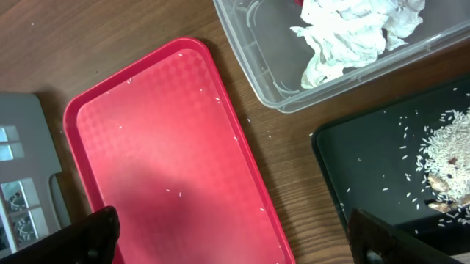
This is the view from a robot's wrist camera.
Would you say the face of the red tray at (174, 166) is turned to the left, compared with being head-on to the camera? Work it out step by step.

Normal (right, down, forward): [-0.24, 0.02, -0.97]
Result: Yes

